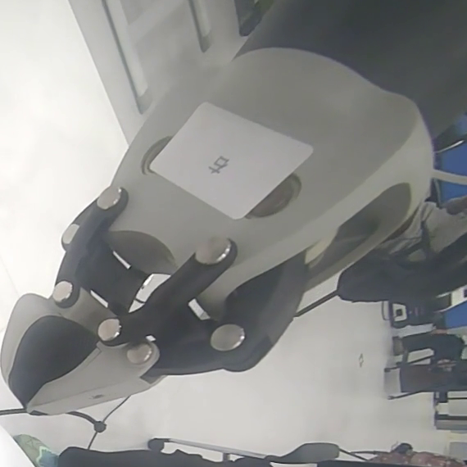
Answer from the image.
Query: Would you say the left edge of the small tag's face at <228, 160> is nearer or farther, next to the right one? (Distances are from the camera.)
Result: Farther.
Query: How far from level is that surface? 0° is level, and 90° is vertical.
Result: 80 deg.
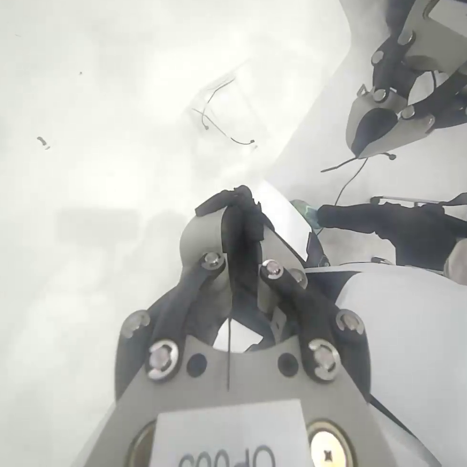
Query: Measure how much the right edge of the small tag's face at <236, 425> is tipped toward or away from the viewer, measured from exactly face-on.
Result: Toward the viewer by 2 deg.
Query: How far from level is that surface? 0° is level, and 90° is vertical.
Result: 68 deg.
